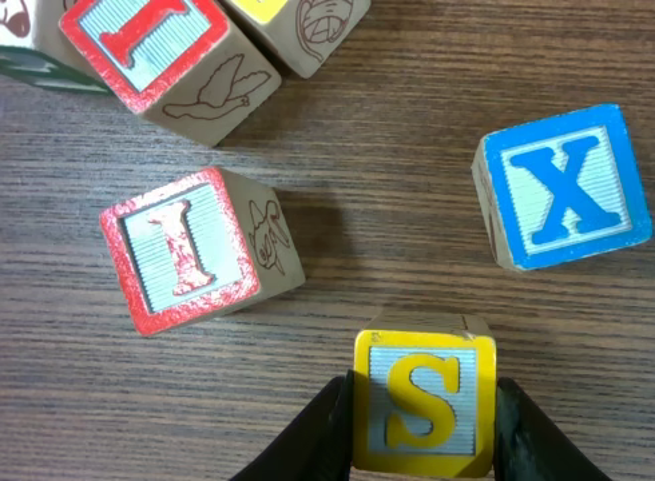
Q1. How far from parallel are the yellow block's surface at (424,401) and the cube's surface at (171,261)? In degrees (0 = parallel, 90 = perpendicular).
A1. 4 degrees

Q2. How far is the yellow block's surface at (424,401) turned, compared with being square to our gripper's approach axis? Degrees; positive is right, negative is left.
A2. -3

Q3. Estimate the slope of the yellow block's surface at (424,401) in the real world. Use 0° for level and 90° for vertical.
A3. 1 degree

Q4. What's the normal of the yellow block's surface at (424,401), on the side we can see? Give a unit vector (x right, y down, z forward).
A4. x=-0.26, y=-0.02, z=-0.96

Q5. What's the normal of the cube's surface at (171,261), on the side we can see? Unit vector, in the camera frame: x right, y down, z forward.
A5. x=-0.30, y=-0.08, z=-0.95

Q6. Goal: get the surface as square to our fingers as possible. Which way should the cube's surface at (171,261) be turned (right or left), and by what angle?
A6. turn it 5 degrees right

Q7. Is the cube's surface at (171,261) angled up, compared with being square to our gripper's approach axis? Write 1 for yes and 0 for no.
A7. 1

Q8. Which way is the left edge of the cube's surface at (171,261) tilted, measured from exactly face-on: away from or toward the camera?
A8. away from the camera

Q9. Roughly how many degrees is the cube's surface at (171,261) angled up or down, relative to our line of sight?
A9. 3 degrees up

